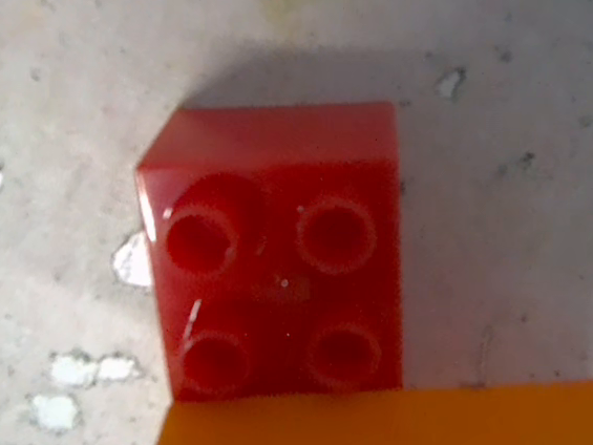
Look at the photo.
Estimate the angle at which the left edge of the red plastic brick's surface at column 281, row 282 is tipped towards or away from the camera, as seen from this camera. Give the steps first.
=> Normal (right, down, forward): x=-0.02, y=0.43, z=-0.90
Result: away by 2°
